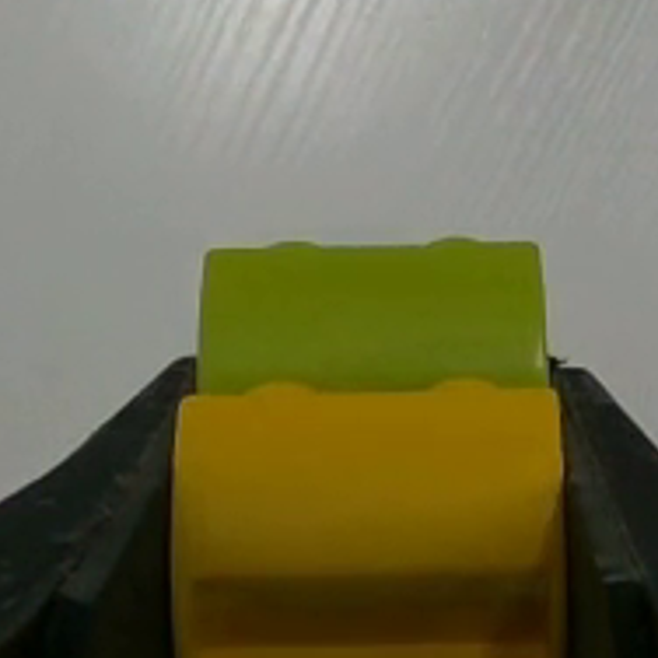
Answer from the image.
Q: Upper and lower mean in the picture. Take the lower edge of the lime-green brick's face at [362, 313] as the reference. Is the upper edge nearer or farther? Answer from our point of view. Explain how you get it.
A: Normal (right, down, forward): [-0.06, -0.45, -0.89]
Result: farther
